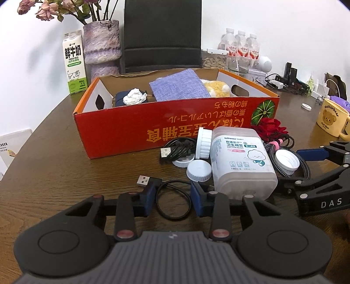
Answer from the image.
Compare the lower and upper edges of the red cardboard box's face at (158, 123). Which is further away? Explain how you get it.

Normal (right, down, forward): (0.28, 0.59, -0.76)
Result: Lower.

